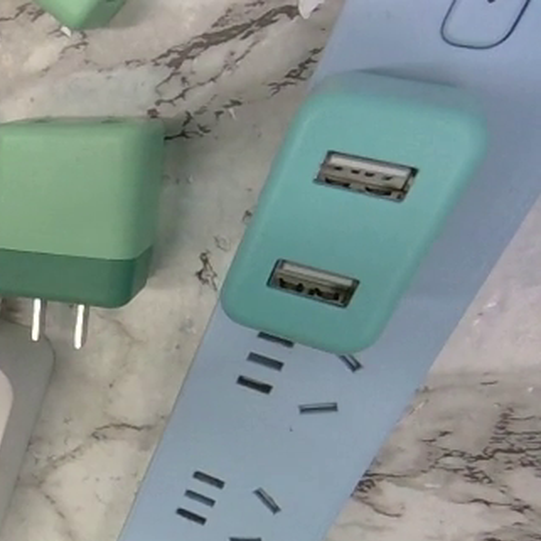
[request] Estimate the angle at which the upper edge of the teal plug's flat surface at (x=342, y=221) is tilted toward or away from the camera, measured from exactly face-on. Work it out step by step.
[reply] Normal (right, down, forward): (-0.12, 0.23, -0.97)
Result: toward the camera by 11°
